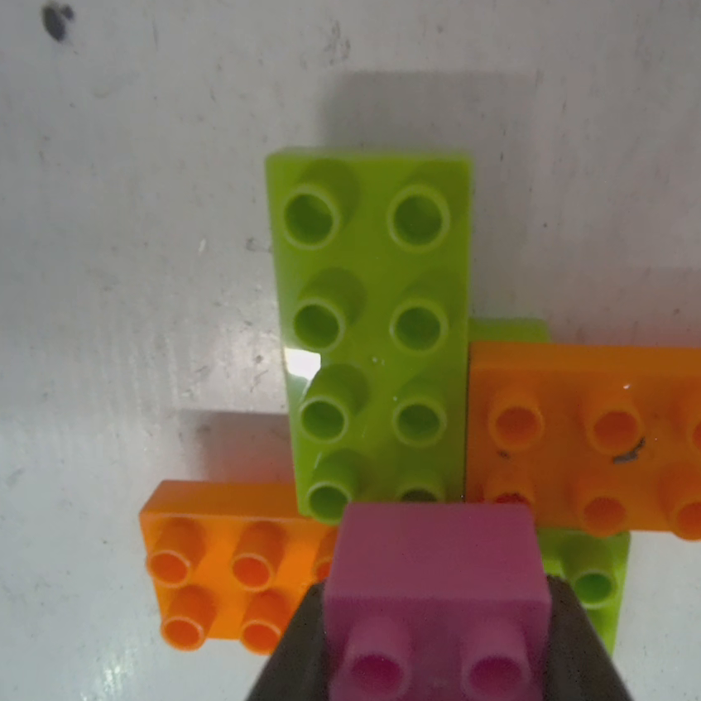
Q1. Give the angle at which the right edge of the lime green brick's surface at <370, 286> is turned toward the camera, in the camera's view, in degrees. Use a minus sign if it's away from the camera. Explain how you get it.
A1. Normal (right, down, forward): x=-0.11, y=0.44, z=-0.89
Result: 5

